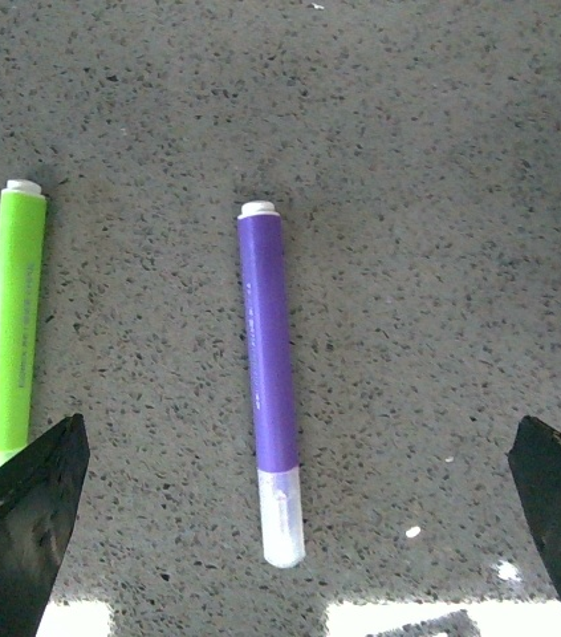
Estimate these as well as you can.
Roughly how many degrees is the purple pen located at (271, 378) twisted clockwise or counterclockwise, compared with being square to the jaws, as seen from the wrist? counterclockwise by 8 degrees
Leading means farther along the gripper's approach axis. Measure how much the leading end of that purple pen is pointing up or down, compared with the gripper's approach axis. up by 60 degrees
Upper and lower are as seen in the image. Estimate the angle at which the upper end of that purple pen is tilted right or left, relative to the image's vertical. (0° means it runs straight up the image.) left by 5 degrees
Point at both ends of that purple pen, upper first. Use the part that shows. (254, 202) and (289, 567)
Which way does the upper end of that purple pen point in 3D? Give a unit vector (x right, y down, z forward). (-0.09, -1.00, 0.00)
